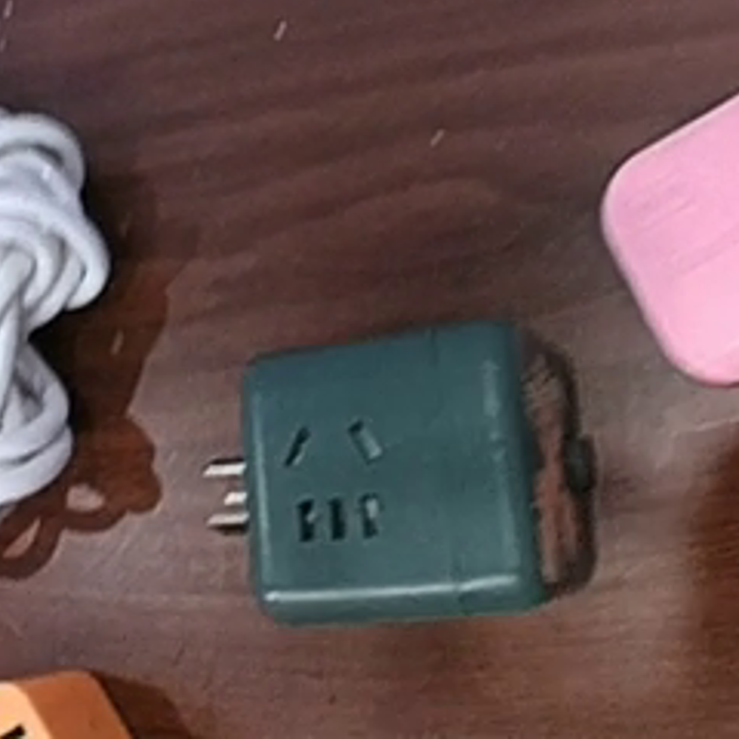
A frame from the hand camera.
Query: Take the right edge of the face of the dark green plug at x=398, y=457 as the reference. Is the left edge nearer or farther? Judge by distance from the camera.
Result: Farther
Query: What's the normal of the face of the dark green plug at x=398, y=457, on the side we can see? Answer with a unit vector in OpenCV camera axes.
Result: (-0.36, -0.12, -0.93)
